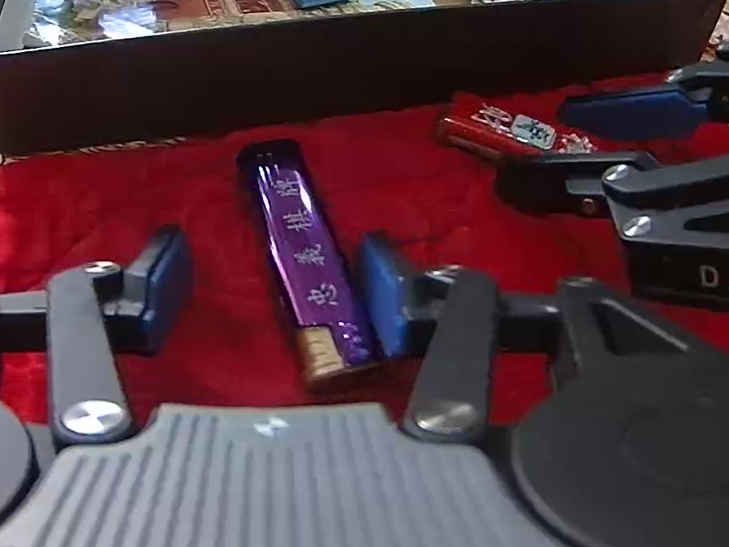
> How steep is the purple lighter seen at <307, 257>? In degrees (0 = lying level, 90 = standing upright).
5°
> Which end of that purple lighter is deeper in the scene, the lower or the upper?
upper
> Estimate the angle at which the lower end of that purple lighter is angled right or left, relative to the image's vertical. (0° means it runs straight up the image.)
19° right
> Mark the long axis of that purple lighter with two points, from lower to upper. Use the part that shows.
<347, 374> and <267, 138>
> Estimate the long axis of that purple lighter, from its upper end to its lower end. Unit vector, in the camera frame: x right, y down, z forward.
x=0.32, y=0.77, z=-0.55
